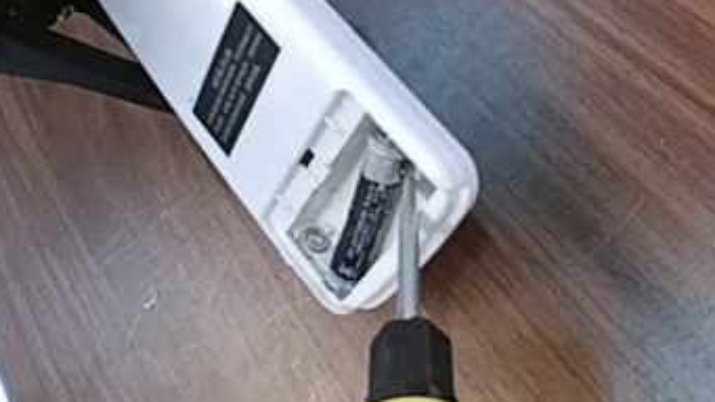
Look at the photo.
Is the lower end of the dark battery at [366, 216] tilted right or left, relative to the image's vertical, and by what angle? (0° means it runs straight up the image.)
left by 19°
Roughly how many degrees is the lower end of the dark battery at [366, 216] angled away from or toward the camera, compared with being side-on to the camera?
away from the camera by 36°
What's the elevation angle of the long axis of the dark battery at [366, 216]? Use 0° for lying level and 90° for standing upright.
38°
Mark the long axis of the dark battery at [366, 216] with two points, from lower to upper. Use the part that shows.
[339, 295] and [394, 137]
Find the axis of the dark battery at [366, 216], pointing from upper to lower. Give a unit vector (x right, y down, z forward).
x=-0.26, y=0.78, z=0.57
